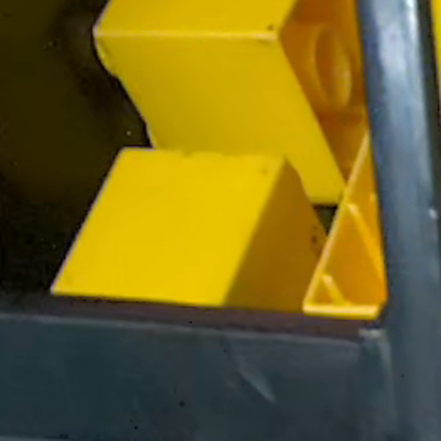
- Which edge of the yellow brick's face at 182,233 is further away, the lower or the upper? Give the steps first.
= Normal (right, down, forward): x=-0.41, y=-0.73, z=-0.55
Result: upper
